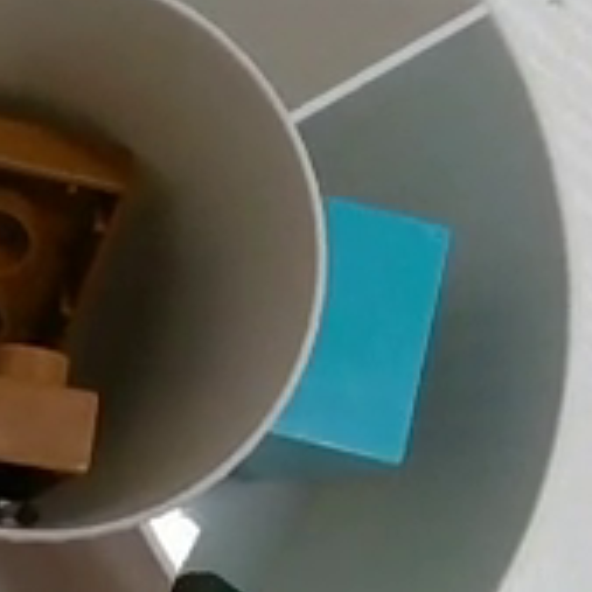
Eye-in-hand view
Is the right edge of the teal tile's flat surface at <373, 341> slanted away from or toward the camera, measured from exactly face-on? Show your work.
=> Normal (right, down, forward): (0.32, -0.13, -0.94)
Result: away
